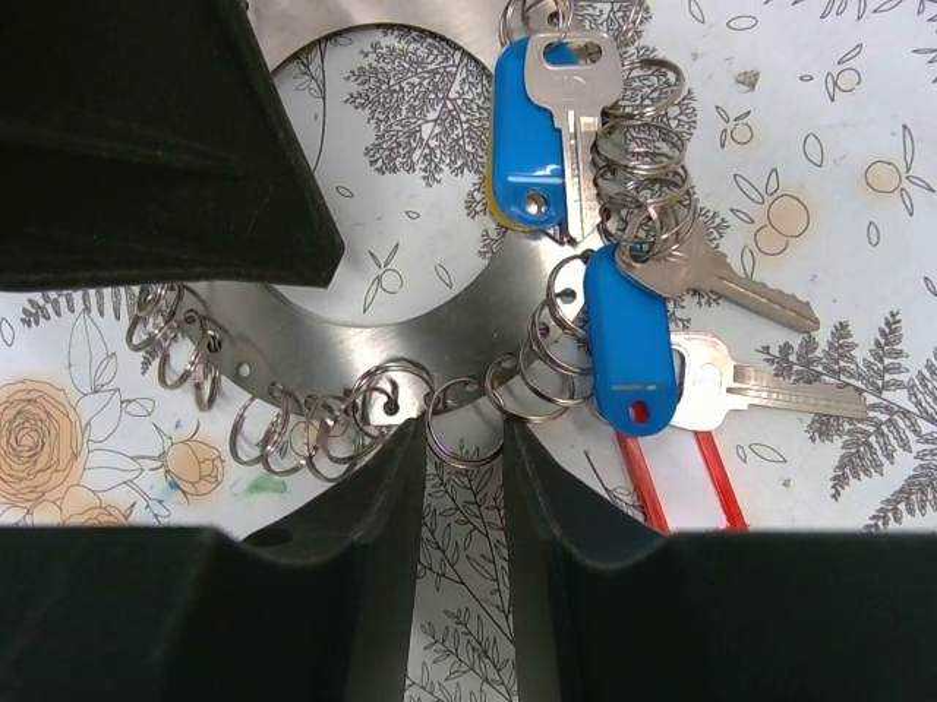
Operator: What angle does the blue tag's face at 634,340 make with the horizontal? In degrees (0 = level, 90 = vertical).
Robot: 13 degrees.
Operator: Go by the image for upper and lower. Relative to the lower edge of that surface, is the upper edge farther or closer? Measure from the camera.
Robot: Farther.
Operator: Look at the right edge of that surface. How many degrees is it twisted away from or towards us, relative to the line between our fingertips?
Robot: 1 degree towards us.
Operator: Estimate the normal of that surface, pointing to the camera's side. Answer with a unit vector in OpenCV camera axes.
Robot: x=-0.02, y=-0.24, z=-0.97
